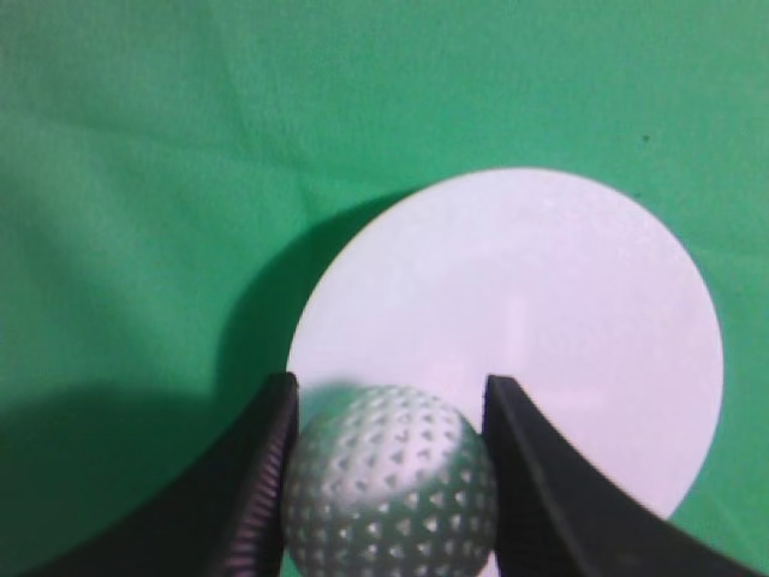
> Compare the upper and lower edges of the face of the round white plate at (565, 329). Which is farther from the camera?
The lower edge.
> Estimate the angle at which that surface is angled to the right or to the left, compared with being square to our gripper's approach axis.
0 deg.
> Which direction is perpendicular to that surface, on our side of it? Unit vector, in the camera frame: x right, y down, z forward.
x=-0.01, y=0.17, z=-0.99
